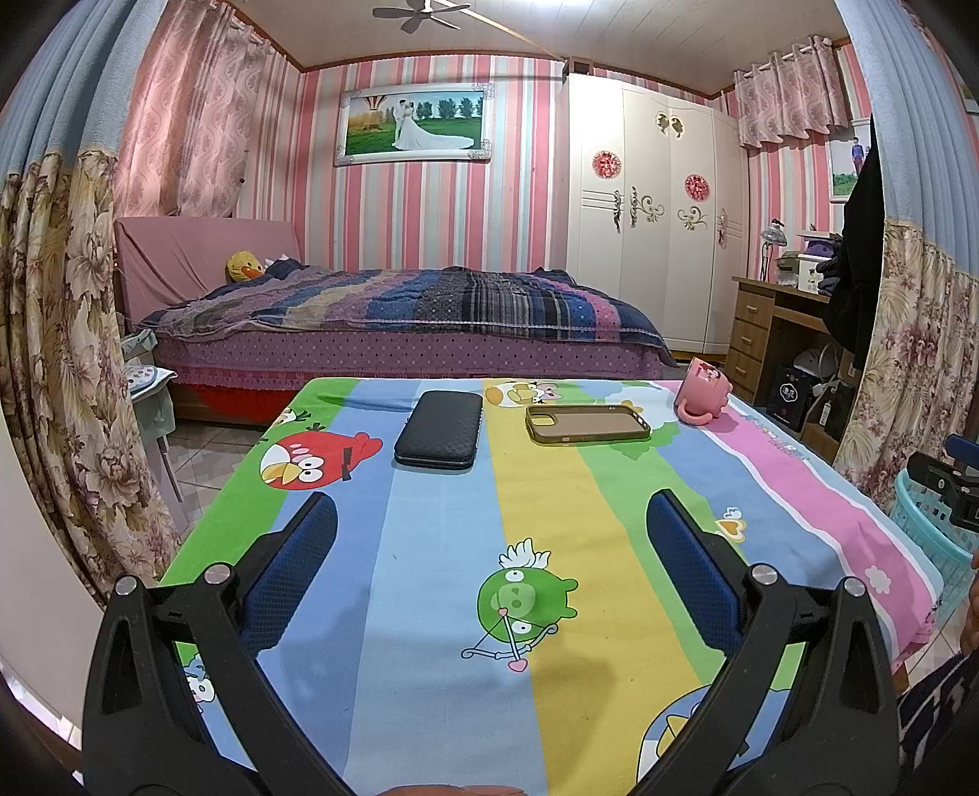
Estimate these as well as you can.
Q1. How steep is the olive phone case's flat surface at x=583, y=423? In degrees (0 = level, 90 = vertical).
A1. 0 degrees.

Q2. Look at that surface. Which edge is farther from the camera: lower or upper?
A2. Upper.

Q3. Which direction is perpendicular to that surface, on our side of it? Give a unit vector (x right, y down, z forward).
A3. (0.03, -0.92, -0.40)

